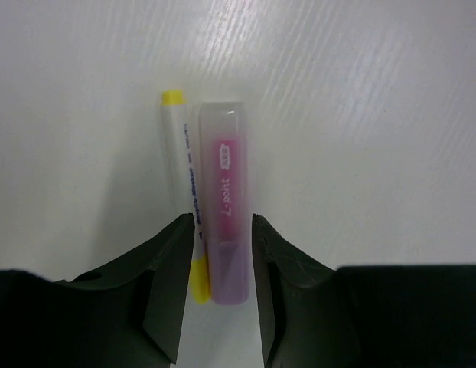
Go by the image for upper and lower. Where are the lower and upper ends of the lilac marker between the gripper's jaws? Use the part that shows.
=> (232, 304) and (218, 102)
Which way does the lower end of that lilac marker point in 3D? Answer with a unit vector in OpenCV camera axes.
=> x=0.06, y=0.96, z=0.27
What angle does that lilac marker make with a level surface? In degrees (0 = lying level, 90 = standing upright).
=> 1 degree
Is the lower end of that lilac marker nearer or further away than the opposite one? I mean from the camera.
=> Further away
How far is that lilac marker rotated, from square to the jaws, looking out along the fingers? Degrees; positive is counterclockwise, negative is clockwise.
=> 4
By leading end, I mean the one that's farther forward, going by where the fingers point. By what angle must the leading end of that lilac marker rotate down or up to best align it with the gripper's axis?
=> Turn it 56 degrees down
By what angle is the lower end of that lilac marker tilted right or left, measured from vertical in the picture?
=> 4 degrees right
